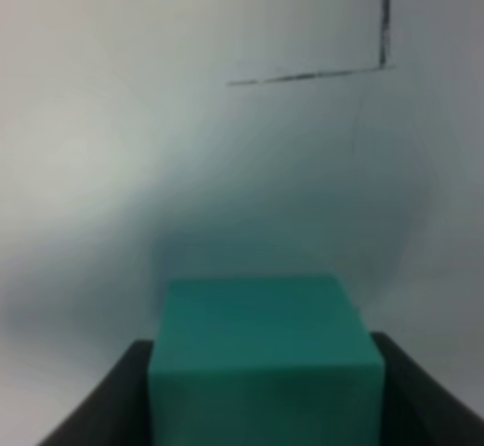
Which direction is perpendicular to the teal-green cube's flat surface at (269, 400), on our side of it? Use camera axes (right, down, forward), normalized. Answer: x=0.06, y=0.25, z=-0.97
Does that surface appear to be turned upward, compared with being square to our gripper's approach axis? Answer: Yes
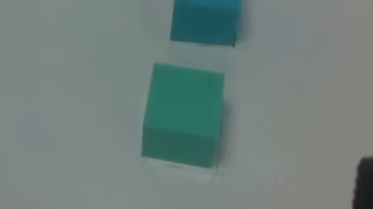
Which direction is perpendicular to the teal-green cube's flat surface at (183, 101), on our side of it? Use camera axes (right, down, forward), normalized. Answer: x=0.09, y=-0.50, z=-0.86
